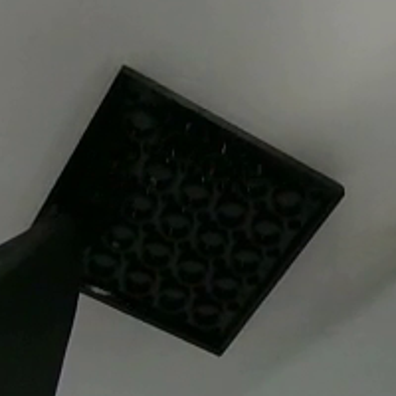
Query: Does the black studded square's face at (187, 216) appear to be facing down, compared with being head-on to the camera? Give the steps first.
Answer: Normal (right, down, forward): (-0.10, 0.48, -0.87)
Result: yes
